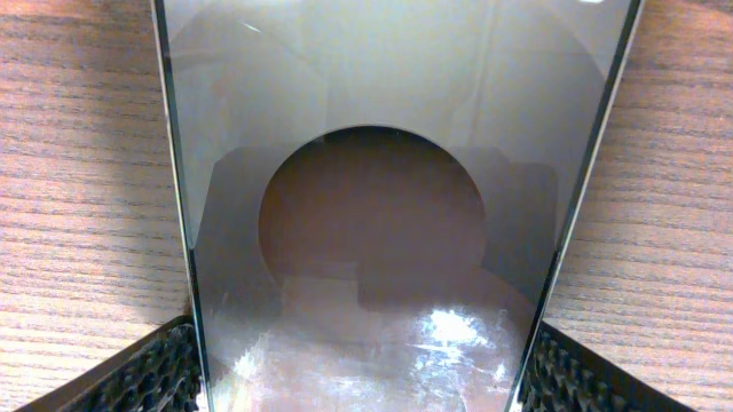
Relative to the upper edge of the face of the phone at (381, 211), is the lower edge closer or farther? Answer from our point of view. farther
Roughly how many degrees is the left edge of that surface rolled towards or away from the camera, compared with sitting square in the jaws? 0 degrees
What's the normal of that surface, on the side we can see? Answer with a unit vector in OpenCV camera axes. (-0.02, 0.34, -0.94)
